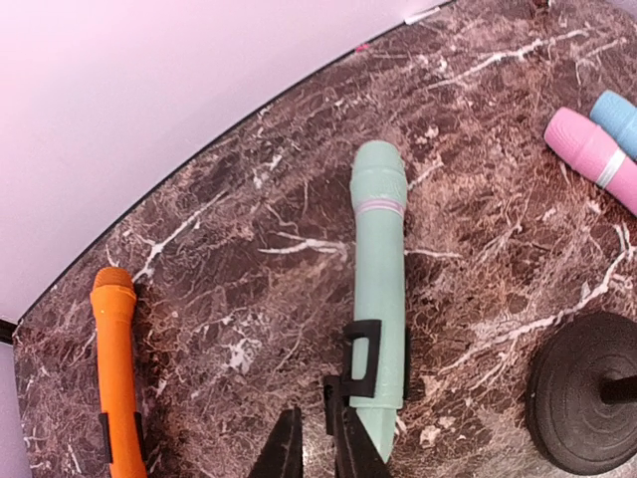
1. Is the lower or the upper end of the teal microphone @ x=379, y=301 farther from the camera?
the upper end
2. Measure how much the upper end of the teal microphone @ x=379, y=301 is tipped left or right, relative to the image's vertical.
1° right
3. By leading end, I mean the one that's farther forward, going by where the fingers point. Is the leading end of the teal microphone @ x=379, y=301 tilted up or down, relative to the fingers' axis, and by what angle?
38° up
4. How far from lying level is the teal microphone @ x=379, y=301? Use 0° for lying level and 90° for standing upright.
4°
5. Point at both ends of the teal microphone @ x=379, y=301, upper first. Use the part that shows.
x=376, y=140 and x=372, y=461
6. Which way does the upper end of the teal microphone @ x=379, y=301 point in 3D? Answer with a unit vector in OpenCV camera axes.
(0.08, -0.88, 0.47)
